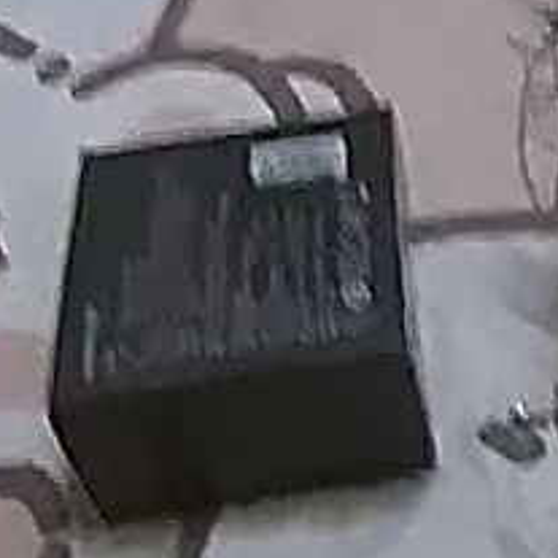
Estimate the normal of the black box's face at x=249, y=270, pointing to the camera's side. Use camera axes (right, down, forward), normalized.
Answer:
(-0.21, -0.72, -0.66)
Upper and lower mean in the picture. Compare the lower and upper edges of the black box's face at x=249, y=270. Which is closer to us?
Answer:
lower
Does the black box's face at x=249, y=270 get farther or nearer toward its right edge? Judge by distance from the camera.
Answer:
nearer
